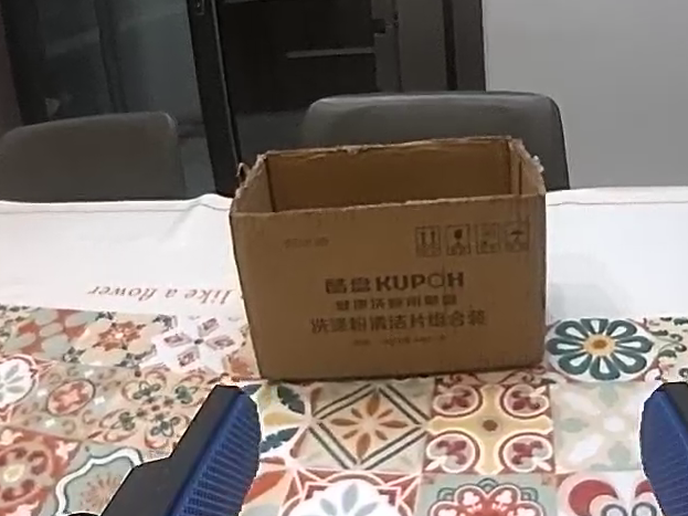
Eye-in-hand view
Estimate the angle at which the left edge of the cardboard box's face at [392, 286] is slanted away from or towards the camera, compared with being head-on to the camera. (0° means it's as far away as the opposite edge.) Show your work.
Normal (right, down, forward): (-0.09, 0.47, -0.88)
Result: 2° away
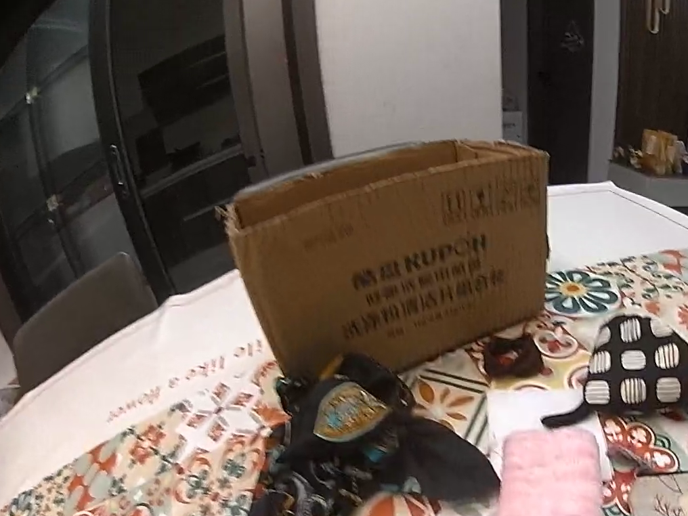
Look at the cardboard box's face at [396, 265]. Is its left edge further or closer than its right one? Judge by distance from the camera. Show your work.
Normal (right, down, forward): (0.25, 0.30, -0.92)
Result: closer
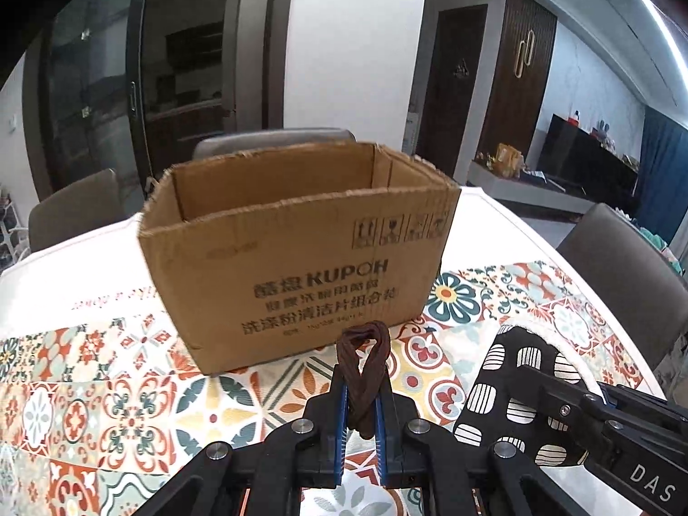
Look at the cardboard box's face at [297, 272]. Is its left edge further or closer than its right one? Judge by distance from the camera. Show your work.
Normal (right, down, forward): (0.36, 0.57, -0.74)
Result: closer
